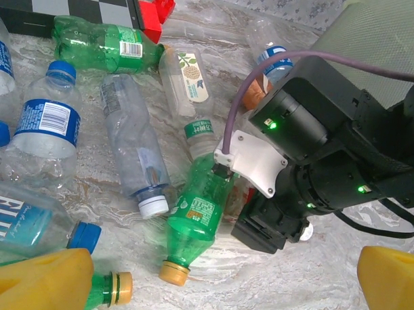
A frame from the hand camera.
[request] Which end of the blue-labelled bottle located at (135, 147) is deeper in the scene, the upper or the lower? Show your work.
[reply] Ends: lower (157, 215); upper (113, 74)
Axis, upper to lower (right, down, forward): [0.33, 0.92, -0.21]
Result: the upper end
